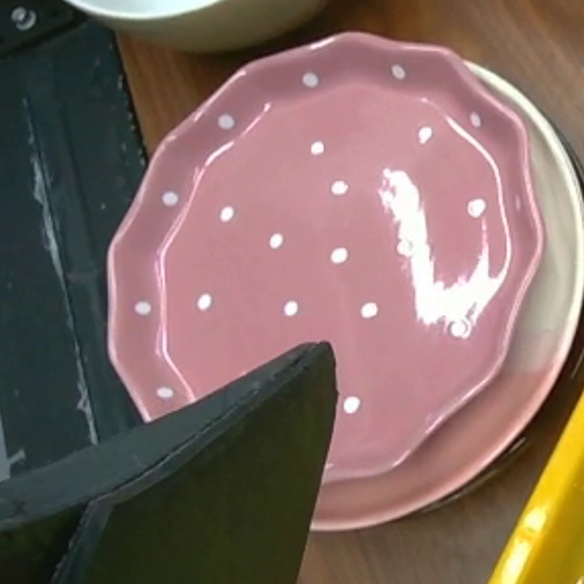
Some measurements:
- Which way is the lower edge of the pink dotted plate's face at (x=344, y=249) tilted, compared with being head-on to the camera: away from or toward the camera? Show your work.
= Normal (right, down, forward): x=-0.51, y=-0.28, z=-0.81
Result: Toward the camera.
